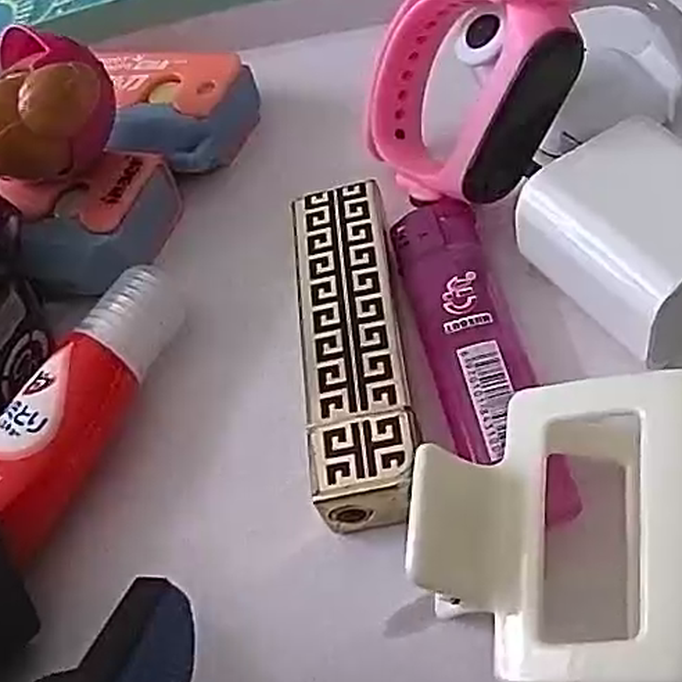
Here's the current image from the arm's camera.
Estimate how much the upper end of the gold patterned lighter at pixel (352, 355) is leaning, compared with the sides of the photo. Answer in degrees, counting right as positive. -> -6
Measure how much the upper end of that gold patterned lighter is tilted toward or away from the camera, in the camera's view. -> 38 deg away
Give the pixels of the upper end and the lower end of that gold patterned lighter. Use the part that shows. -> (337, 182) and (371, 529)
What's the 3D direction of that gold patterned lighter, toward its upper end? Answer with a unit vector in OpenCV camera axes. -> [-0.07, -0.80, 0.60]
